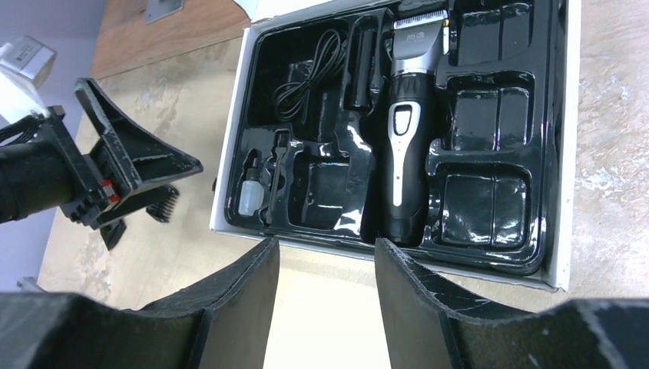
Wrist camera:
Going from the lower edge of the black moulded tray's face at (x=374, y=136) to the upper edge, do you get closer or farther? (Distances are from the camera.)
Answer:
farther
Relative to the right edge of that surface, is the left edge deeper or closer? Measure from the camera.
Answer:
deeper
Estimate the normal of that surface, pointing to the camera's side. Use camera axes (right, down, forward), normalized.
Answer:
(-0.49, -0.21, -0.85)
